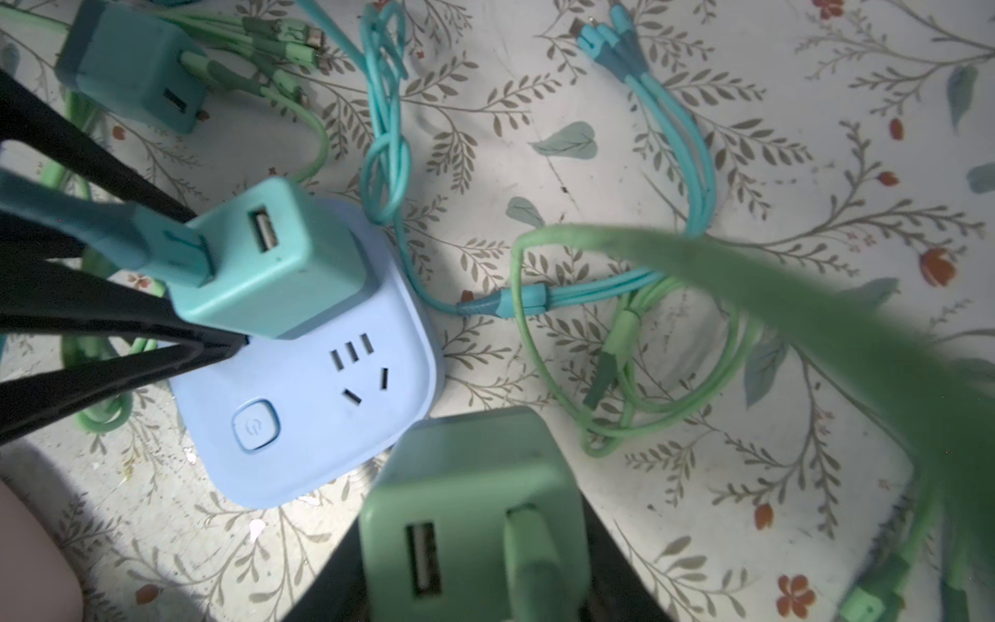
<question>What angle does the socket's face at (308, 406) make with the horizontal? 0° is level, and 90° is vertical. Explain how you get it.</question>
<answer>Normal (right, down, forward): [0.03, -0.07, -1.00]
Up: [0.01, -0.08, -1.00]
Result: 1°</answer>
